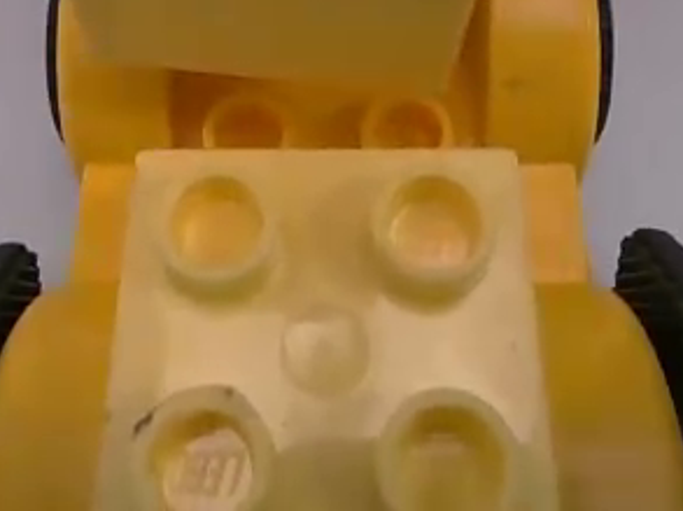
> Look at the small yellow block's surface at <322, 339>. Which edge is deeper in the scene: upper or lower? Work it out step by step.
Normal (right, down, forward): (0.03, -0.26, -0.97)
Result: Upper
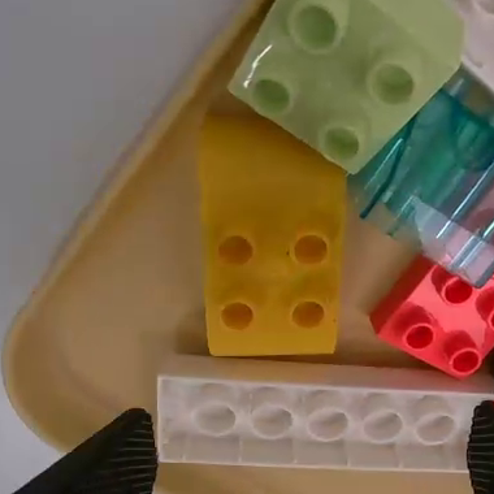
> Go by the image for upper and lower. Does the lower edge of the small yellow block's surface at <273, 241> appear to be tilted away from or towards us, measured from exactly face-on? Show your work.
Normal (right, down, forward): (-0.09, 0.39, -0.91)
Result: Away
